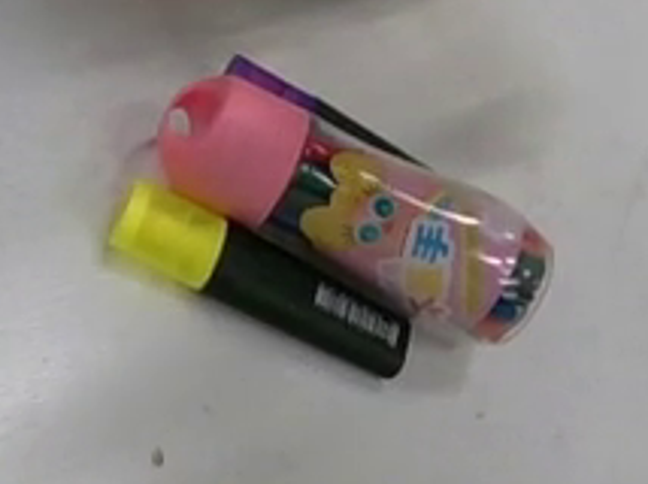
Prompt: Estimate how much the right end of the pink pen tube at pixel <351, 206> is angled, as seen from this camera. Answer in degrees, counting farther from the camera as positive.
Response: 13

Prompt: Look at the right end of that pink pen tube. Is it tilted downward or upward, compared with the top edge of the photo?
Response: Downward.

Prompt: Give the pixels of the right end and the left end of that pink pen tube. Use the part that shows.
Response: <541, 295> and <162, 118>

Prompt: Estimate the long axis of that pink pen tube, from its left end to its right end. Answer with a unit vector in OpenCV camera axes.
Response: x=0.89, y=0.41, z=0.22

